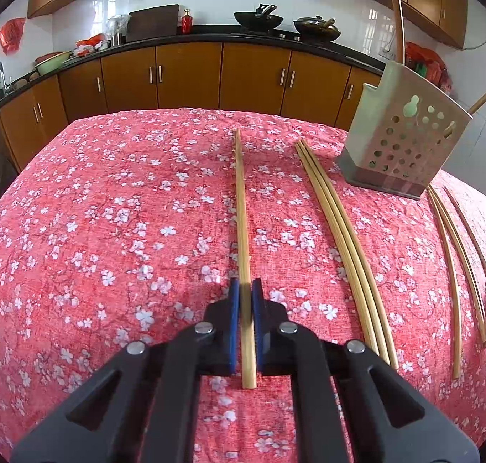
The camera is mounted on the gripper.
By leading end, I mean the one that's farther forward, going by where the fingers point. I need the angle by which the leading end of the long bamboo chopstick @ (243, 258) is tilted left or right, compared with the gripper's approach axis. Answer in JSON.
{"direction": "left", "degrees": 3}
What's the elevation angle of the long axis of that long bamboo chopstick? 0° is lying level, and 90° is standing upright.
1 degree
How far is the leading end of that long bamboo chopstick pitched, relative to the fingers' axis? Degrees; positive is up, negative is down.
35
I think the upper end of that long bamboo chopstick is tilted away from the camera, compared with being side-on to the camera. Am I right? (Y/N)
Y
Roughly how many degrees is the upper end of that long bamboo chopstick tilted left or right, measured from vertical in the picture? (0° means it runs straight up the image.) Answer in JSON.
{"direction": "left", "degrees": 3}
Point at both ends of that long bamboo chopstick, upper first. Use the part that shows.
(237, 127) and (249, 388)
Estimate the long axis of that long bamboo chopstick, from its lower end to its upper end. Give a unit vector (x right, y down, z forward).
x=-0.04, y=-0.77, z=0.64
